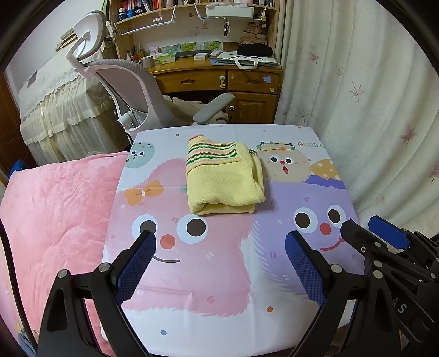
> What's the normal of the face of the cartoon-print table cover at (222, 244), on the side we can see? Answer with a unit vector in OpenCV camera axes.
(-0.01, -0.60, -0.80)
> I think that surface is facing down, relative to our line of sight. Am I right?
no
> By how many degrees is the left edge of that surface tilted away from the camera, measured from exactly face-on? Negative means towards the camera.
0
